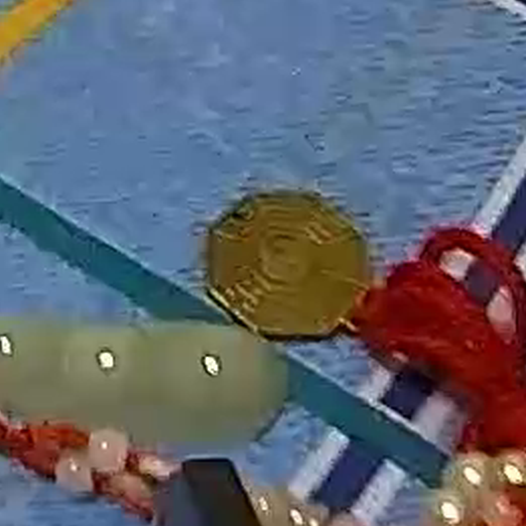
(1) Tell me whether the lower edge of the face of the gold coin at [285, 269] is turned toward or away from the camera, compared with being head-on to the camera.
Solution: toward
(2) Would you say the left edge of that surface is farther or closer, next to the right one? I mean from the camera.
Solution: closer
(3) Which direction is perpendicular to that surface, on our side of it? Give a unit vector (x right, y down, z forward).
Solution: (0.13, -0.51, -0.85)
